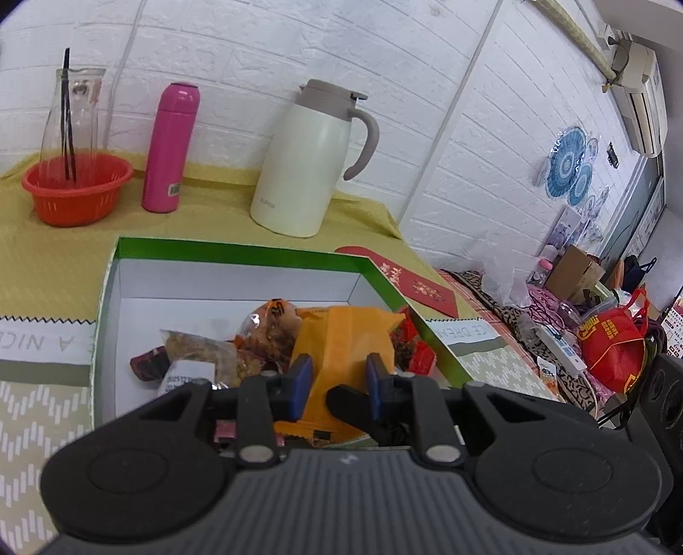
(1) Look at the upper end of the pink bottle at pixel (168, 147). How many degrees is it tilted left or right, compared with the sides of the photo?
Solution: Right by 10°
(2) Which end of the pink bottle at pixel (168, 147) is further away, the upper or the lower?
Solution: Lower
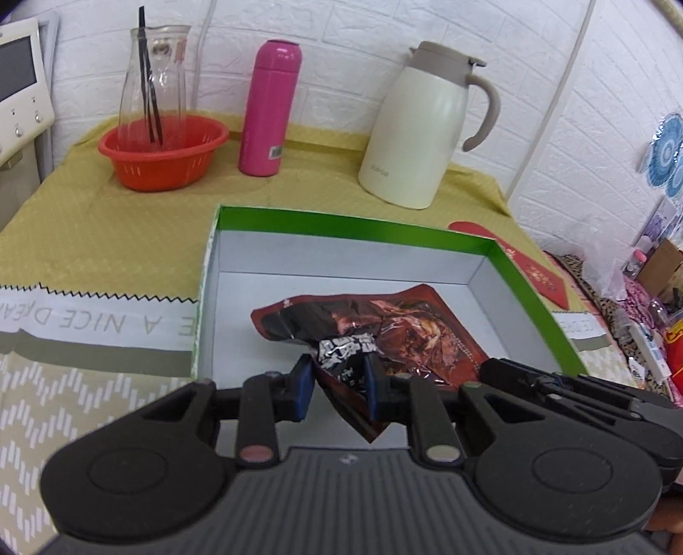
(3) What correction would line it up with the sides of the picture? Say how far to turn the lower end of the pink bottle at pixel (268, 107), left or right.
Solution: Turn it right by 12°
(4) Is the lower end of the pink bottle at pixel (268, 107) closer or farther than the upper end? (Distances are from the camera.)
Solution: Farther
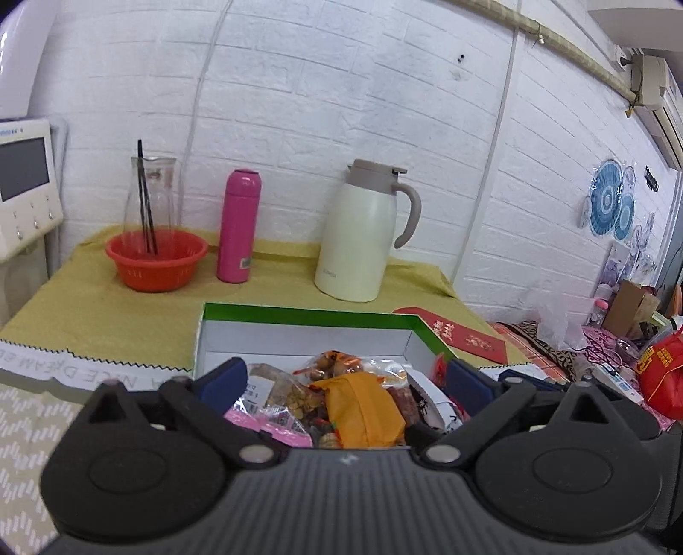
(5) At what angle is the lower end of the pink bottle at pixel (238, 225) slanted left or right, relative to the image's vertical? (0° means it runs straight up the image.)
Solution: Left by 7°
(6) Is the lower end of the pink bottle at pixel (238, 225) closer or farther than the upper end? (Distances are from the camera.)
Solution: Farther
